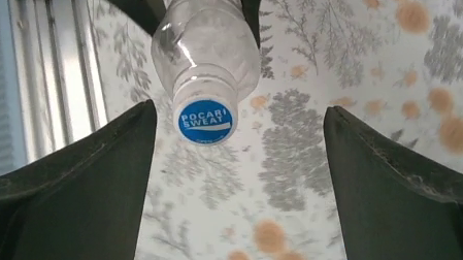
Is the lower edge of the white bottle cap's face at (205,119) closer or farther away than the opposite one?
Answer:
farther away
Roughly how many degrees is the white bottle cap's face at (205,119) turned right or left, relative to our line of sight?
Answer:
0 degrees
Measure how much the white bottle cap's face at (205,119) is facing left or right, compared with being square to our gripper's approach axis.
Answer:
right by 6 degrees
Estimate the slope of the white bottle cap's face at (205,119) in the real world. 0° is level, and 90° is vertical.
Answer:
41 degrees
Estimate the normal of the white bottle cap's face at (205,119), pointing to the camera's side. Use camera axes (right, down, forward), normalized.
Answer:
x=0.06, y=0.55, z=-0.83
